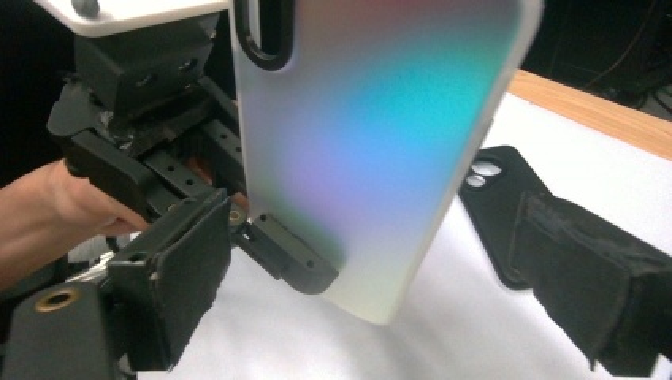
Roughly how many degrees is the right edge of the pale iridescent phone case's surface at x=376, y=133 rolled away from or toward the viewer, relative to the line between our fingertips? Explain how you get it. Normal (right, down, forward): (-0.49, 0.55, -0.68)
Line between the fingertips: (1.00, 0.01, 0.01)
Result: Toward by 29 deg.
